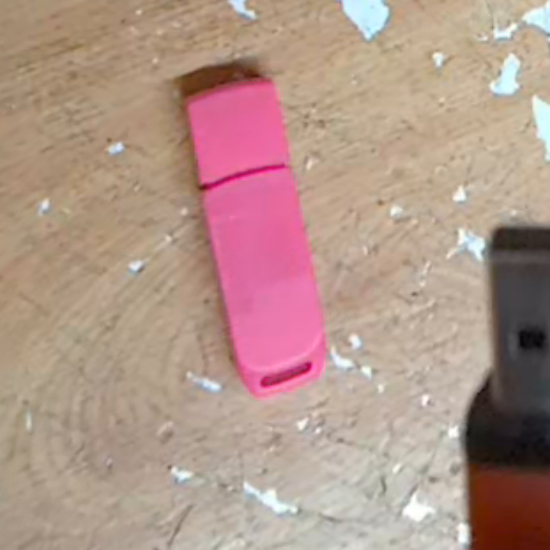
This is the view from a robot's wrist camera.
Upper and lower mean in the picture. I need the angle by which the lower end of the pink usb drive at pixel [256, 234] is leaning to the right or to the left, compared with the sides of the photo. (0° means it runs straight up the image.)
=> 11 degrees right
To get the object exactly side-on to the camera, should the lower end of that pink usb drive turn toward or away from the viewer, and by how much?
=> turn it 5 degrees toward the viewer
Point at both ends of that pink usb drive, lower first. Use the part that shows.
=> [286, 390] and [228, 83]
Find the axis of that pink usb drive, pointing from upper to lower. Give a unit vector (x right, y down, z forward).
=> (0.23, 0.97, 0.12)
